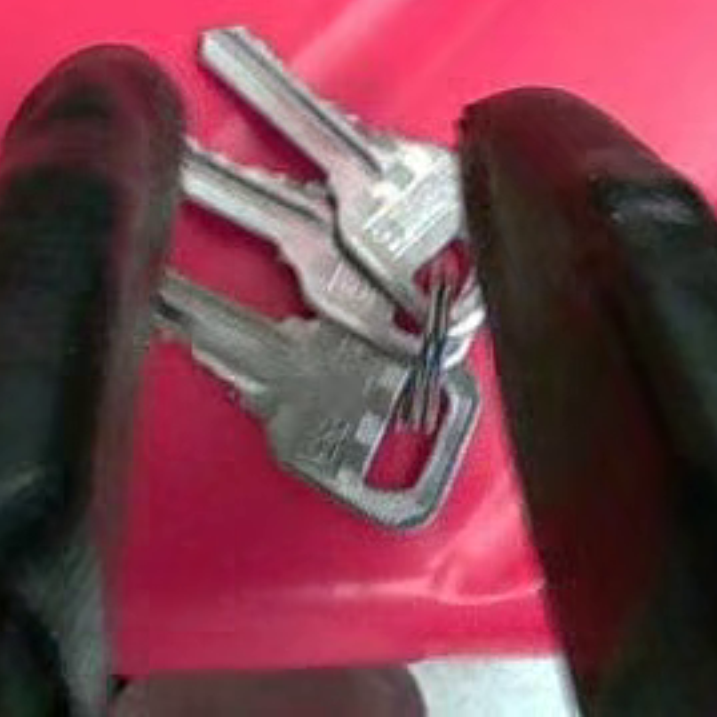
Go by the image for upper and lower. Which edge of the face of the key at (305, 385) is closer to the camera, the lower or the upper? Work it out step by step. Normal (right, down, forward): [0.43, -0.42, -0.80]
Result: Lower.
